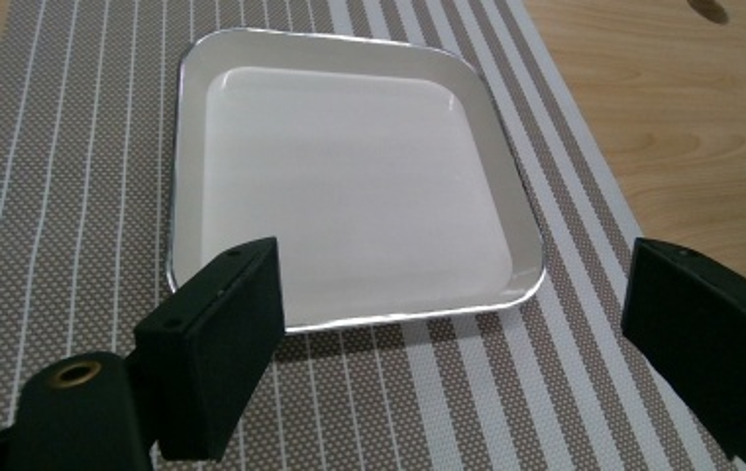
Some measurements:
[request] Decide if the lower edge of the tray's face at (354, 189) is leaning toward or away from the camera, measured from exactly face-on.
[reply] Toward.
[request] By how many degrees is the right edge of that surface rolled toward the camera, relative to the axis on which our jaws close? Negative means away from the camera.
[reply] -16
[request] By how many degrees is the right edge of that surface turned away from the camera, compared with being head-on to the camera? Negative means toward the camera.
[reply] 11
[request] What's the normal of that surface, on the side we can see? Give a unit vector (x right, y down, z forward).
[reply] (0.19, -0.46, -0.87)
